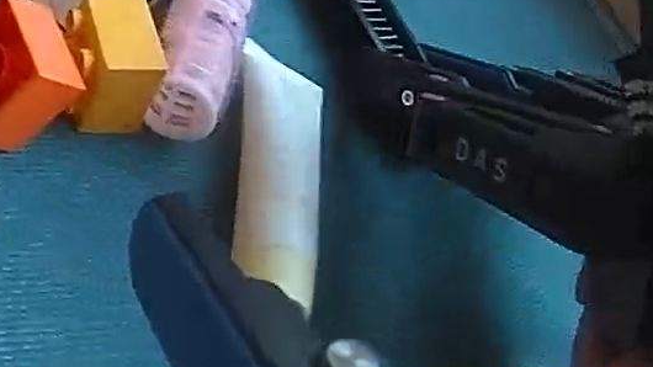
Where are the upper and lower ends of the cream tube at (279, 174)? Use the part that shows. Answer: (277, 37) and (272, 311)
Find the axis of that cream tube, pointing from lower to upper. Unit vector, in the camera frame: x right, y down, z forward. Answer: x=-0.05, y=-0.81, z=0.59
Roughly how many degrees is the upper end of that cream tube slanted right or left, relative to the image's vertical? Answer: Right by 1°.
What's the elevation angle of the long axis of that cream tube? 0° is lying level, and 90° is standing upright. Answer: 1°.
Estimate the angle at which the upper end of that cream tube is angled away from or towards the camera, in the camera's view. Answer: Away by 38°.
